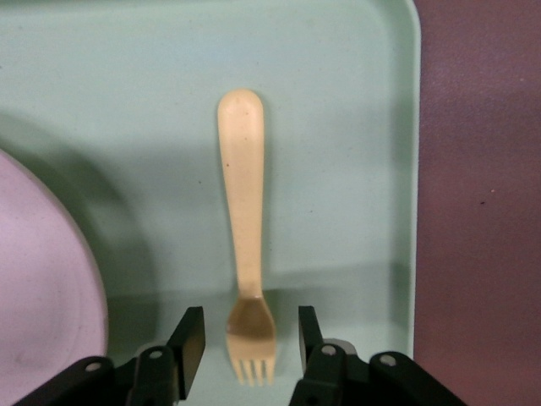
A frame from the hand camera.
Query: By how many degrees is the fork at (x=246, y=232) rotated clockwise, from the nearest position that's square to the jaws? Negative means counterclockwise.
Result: -1
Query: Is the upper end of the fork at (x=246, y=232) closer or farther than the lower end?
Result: Closer
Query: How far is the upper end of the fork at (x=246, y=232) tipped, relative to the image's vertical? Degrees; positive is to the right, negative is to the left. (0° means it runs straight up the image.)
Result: -2
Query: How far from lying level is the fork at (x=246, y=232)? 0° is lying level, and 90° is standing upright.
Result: 1°
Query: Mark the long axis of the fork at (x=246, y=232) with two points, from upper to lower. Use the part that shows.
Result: (x=240, y=89) and (x=253, y=386)
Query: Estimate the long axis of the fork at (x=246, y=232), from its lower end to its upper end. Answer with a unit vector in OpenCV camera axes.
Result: [-0.03, -0.98, -0.21]
